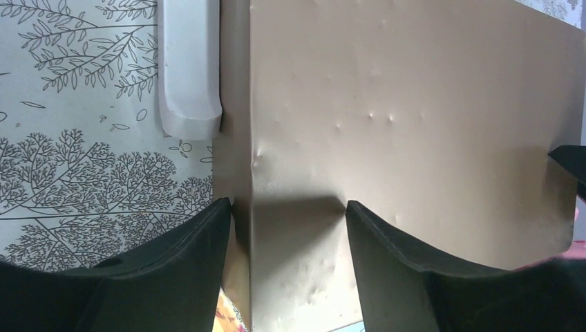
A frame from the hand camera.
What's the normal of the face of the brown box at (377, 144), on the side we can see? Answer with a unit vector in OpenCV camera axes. (0.45, 0.03, -0.89)
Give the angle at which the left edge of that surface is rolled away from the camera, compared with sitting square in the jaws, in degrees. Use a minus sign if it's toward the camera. -27
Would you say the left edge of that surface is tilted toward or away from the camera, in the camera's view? toward
